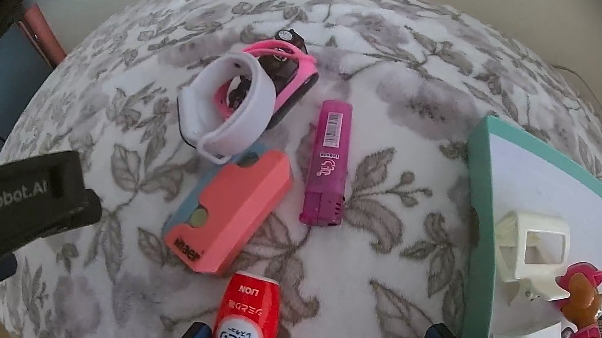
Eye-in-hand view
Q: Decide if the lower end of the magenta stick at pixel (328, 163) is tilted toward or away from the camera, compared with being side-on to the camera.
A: toward
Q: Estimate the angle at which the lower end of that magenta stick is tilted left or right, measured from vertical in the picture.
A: 9 degrees left
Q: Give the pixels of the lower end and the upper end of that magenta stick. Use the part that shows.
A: (319, 226) and (338, 100)
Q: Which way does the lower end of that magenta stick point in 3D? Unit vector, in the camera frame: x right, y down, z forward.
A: x=-0.17, y=0.86, z=-0.49
